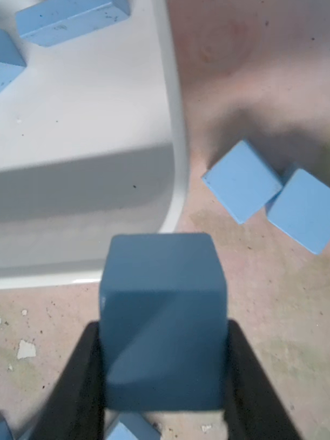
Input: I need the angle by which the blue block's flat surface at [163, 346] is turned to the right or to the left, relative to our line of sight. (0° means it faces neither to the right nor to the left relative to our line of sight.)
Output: right by 1°
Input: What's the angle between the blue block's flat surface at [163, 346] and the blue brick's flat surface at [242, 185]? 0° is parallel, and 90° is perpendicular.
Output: 20°
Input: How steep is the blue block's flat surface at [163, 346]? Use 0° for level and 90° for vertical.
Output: 15°
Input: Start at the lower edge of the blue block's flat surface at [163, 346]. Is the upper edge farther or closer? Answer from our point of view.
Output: closer
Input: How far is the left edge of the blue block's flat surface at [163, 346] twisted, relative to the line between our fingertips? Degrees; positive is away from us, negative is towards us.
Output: 0
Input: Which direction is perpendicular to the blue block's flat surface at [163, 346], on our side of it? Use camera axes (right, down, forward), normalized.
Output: (0.02, 0.20, -0.98)
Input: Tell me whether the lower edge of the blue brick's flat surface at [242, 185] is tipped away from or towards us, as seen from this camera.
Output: away
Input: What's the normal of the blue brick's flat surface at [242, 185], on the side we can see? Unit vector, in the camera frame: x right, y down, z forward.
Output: (-0.28, 0.33, -0.90)
